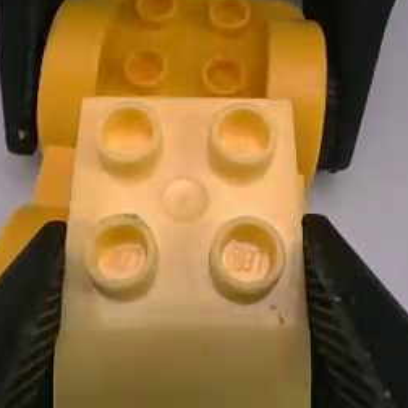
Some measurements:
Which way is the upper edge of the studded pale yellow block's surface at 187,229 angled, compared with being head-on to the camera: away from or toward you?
away
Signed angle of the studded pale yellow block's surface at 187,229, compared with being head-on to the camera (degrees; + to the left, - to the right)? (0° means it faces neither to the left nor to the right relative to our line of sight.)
0
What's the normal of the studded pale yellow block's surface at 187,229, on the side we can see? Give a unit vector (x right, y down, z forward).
[0.02, -0.38, -0.93]
